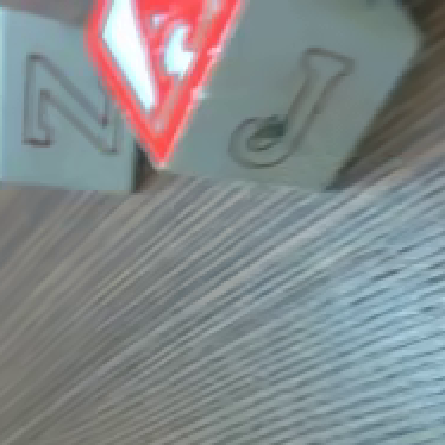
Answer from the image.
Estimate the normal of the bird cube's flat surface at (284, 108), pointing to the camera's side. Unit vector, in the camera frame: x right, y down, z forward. x=0.38, y=0.69, z=-0.61
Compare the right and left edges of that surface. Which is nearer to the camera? The left edge.
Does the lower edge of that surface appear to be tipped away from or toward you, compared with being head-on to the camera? Away from me.
